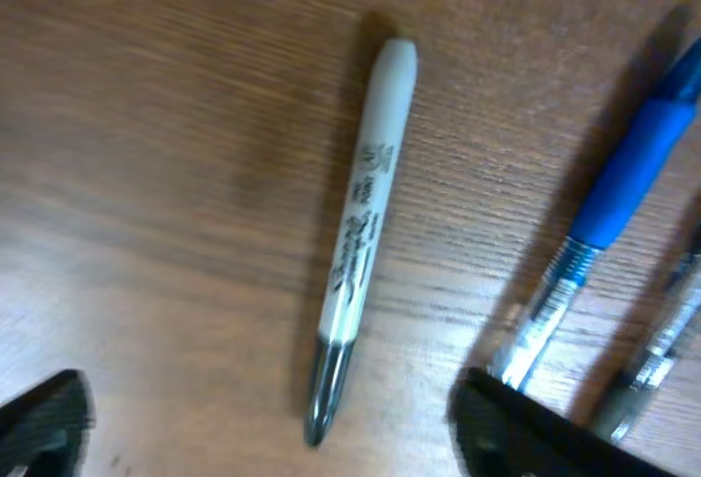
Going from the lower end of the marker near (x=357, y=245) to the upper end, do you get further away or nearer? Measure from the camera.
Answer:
Nearer.
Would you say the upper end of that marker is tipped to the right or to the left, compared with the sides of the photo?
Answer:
Right.
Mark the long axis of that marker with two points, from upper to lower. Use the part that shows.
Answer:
(x=401, y=38) and (x=312, y=446)
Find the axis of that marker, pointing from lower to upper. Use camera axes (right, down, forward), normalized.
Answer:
[0.19, -0.90, -0.38]
